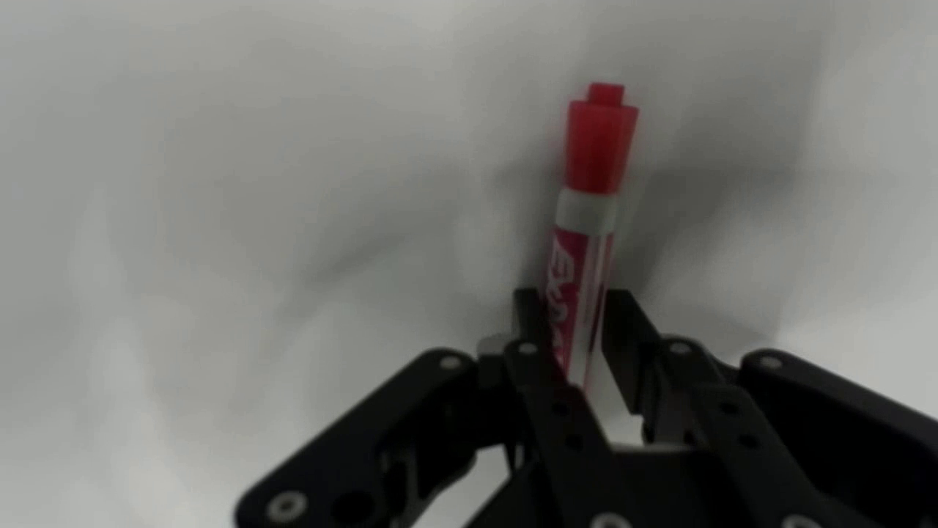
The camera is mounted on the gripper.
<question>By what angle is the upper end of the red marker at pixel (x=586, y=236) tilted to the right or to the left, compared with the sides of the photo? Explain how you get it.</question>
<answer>Ends: upper (x=611, y=84); lower (x=562, y=382)
Result: to the right by 9°</answer>
